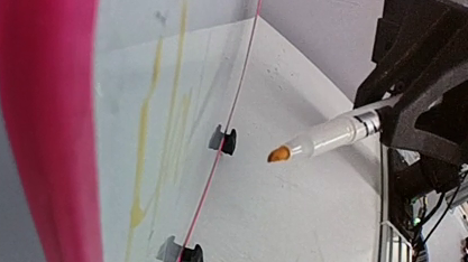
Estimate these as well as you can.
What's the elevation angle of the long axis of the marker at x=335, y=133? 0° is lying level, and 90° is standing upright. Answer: 16°
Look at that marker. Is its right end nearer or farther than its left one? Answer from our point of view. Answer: farther
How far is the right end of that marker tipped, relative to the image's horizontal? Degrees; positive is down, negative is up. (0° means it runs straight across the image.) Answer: -24
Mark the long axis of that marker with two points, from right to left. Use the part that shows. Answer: x=401, y=102 and x=268, y=162
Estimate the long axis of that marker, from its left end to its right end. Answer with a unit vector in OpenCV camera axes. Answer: (0.79, -0.27, 0.56)
